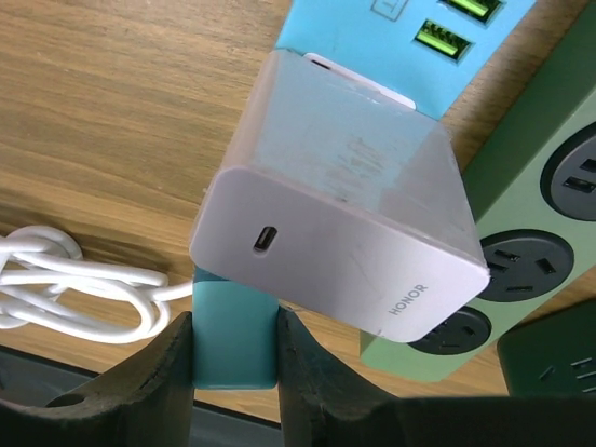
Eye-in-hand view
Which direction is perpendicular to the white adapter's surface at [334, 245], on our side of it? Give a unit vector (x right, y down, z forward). (-0.10, 0.58, -0.81)
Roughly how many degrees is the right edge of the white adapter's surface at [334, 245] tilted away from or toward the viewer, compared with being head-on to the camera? toward by 2 degrees
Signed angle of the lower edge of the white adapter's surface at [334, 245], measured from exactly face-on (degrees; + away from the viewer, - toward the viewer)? 38
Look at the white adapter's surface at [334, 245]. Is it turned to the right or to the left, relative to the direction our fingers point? left
